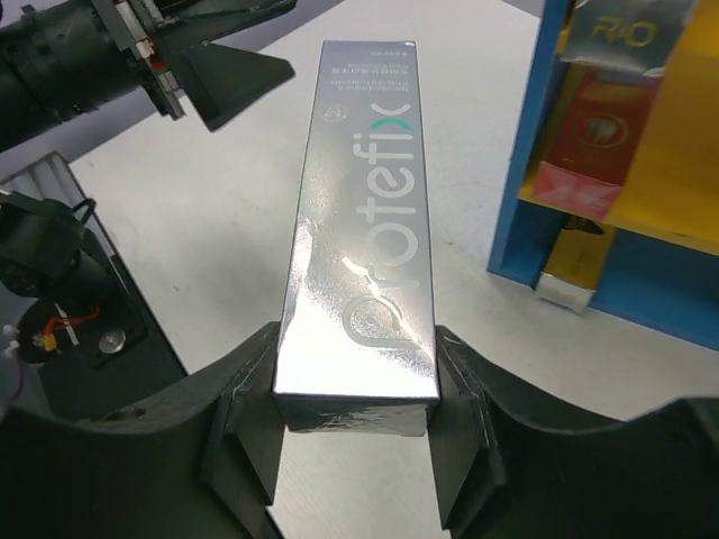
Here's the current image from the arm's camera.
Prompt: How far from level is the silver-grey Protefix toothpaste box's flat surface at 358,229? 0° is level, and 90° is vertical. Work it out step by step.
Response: Normal (right, down, forward): x=-0.02, y=-0.55, z=-0.83
Up: x=-0.14, y=-0.49, z=-0.86
Result: 8°.

